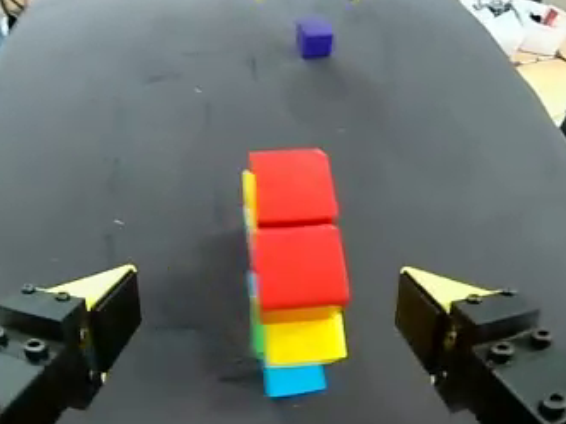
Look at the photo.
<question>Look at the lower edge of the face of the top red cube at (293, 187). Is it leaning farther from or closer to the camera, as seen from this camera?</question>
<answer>closer to the camera</answer>
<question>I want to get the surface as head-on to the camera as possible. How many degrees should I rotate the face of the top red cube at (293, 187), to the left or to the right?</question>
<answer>turn it to the left by 4 degrees</answer>
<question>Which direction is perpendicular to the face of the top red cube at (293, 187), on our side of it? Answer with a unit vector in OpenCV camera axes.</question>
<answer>[0.04, -0.46, -0.89]</answer>
